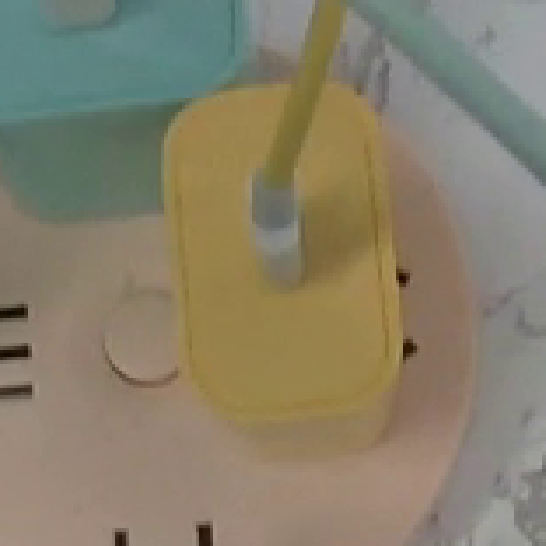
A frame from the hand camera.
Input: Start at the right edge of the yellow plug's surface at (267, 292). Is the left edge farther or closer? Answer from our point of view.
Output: Farther
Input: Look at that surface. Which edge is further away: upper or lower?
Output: Upper
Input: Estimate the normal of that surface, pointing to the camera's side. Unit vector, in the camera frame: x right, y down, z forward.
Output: x=-0.13, y=-0.22, z=-0.97
